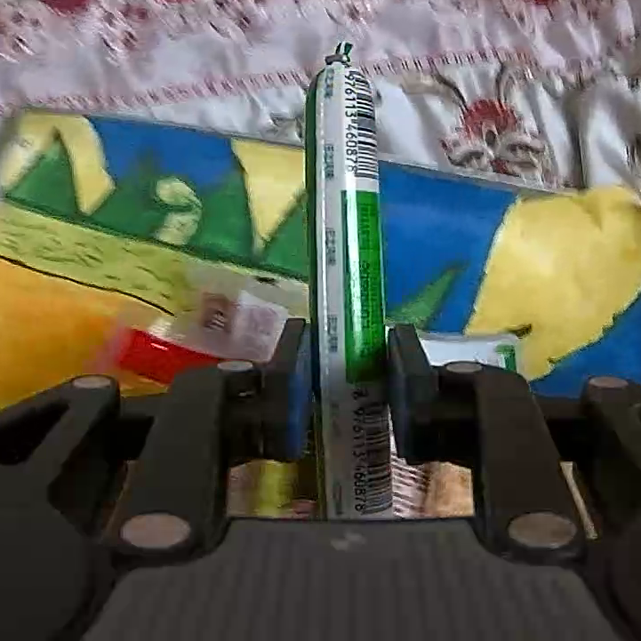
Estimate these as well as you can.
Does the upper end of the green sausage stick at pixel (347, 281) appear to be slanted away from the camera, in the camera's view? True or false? True
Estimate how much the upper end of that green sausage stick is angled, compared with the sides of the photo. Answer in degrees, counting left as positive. 3
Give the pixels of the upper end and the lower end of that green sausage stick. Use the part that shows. (336, 43) and (359, 518)
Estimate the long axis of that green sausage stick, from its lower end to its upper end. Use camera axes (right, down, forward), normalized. x=-0.04, y=-0.99, z=0.14
